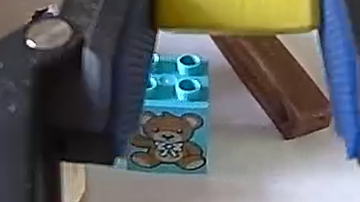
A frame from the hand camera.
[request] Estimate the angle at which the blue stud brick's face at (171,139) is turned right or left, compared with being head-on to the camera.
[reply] left by 3°
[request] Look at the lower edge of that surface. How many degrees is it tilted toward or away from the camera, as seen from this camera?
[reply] away by 44°
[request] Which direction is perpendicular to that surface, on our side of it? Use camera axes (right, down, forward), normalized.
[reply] [-0.03, 0.64, -0.77]
